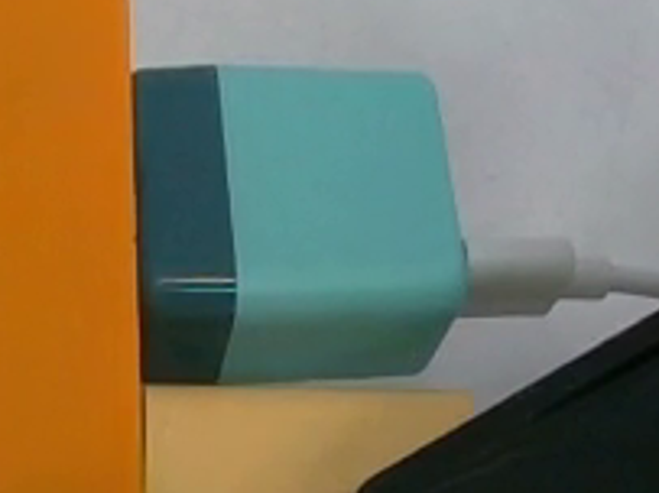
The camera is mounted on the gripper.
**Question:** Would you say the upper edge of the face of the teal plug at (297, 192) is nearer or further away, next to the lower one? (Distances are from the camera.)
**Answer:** Further away.

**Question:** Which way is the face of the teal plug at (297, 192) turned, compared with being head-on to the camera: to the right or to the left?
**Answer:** Right.

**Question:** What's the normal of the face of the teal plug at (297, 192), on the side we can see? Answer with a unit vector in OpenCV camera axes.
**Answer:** [0.26, -0.55, -0.80]

